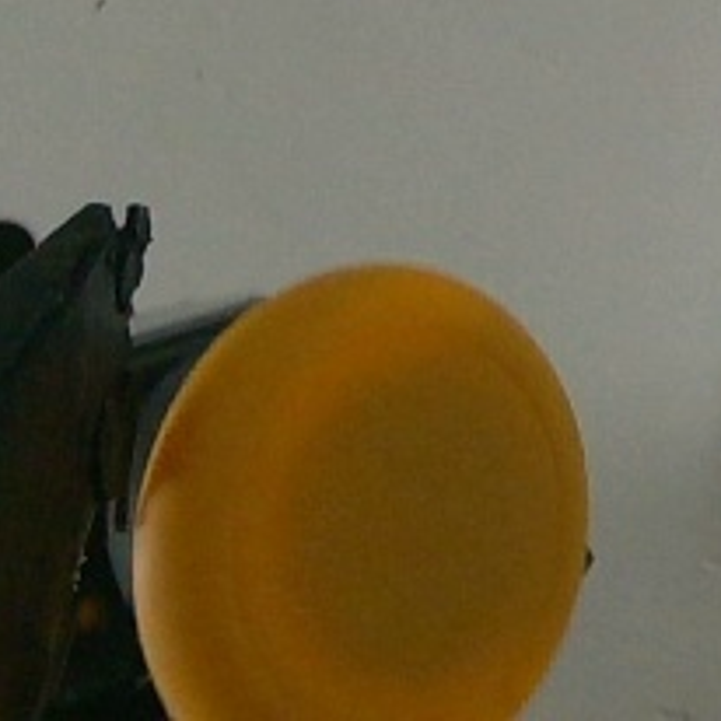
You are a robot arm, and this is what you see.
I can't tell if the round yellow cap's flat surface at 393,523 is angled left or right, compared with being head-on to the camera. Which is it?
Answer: Right.
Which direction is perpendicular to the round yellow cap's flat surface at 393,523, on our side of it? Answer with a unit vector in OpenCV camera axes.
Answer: (0.19, 0.05, -0.98)
